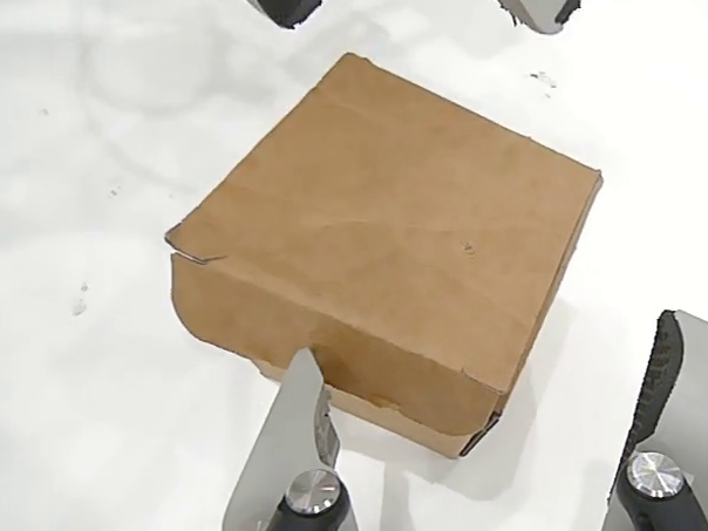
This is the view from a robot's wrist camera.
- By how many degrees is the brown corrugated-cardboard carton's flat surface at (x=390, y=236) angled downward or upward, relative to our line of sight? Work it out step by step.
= Normal (right, down, forward): (-0.03, -0.60, -0.80)
Result: upward by 40 deg
